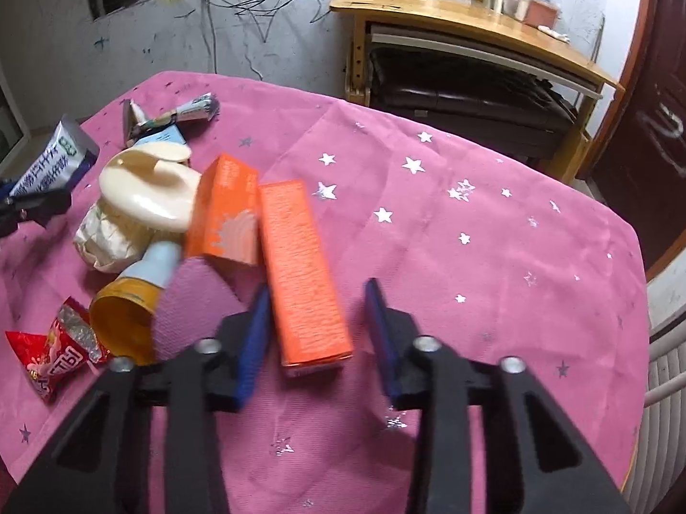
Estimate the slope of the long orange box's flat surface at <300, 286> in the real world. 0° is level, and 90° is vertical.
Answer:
5°.
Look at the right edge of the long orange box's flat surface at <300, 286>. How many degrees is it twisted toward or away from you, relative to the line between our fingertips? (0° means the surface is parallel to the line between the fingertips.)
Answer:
Away by 4°.
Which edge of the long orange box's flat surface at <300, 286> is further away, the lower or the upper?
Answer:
Upper.
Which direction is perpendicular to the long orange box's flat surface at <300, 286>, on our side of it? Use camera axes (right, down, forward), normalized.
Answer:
(0.14, -0.53, -0.84)
